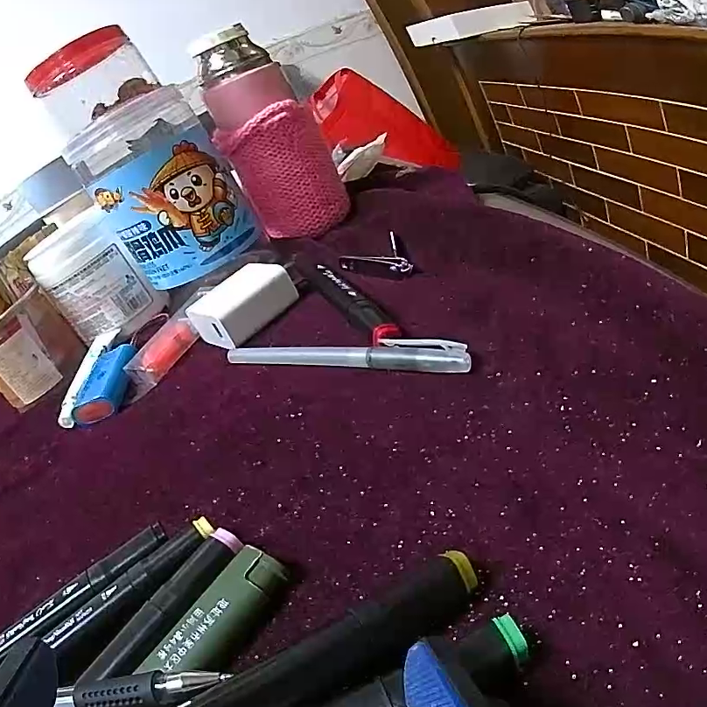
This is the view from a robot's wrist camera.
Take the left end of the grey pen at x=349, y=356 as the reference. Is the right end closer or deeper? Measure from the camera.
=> Closer
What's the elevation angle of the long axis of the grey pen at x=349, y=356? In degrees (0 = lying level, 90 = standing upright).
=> 2 degrees
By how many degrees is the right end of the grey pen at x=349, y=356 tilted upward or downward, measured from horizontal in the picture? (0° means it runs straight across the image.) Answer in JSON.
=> {"direction": "none", "degrees": 0}
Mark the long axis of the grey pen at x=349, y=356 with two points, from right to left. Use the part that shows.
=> x=471, y=358 and x=228, y=359
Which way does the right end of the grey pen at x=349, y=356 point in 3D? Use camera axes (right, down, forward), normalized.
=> (0.82, -0.02, -0.58)
